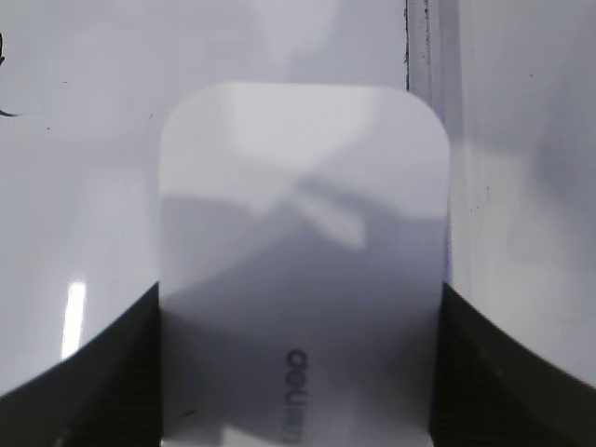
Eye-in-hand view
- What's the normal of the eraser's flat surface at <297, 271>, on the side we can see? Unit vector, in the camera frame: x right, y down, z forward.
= x=-0.02, y=0.11, z=-0.99
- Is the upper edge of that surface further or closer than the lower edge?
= Closer
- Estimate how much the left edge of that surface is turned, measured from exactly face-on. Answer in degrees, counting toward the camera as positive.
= -1
